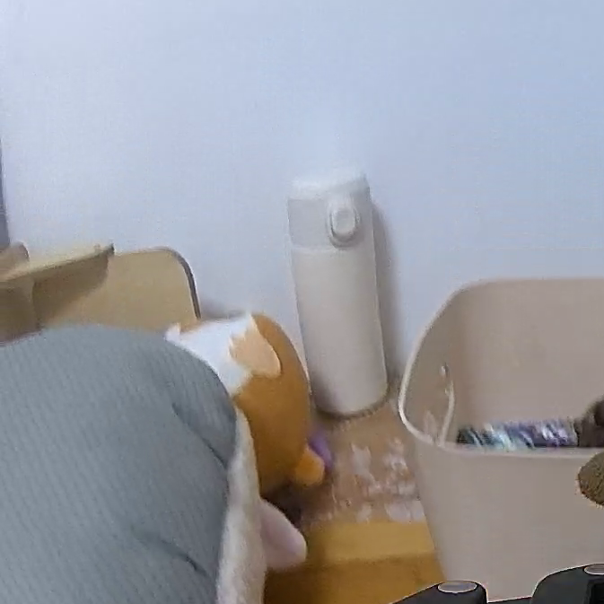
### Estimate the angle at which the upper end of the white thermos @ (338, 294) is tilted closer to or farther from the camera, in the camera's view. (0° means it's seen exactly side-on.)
Closer by 22°

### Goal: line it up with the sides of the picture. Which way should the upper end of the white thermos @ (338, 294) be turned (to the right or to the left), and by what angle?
Turn it right by 7°

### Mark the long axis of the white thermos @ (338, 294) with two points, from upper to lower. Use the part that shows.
(328, 172) and (357, 415)

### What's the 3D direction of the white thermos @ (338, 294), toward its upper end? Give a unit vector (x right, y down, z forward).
x=-0.16, y=-0.92, z=-0.36

